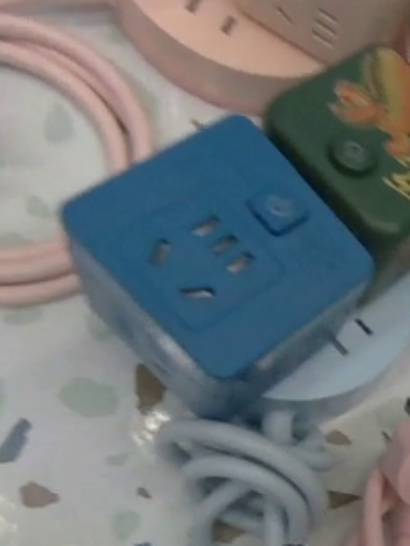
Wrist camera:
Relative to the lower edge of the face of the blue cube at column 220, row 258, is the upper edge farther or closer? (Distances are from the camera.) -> farther
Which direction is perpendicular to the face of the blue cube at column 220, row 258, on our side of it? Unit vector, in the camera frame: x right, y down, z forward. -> x=0.04, y=-0.38, z=-0.92
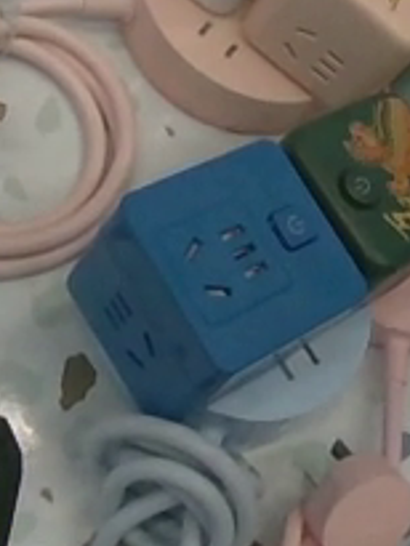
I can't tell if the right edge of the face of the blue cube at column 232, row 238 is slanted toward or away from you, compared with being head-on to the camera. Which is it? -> away from me
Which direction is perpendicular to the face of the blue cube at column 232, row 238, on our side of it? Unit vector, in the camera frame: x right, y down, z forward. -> x=0.36, y=-0.38, z=-0.85
